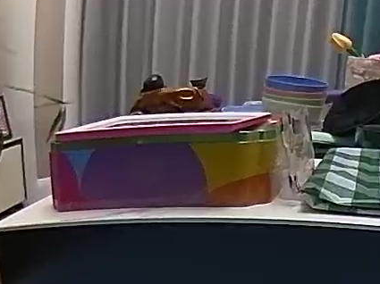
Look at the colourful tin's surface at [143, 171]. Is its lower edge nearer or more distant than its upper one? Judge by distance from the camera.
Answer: More distant.
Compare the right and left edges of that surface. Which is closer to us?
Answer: The right edge.
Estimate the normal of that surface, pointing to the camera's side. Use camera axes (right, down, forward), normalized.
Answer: (-0.33, 0.13, -0.94)
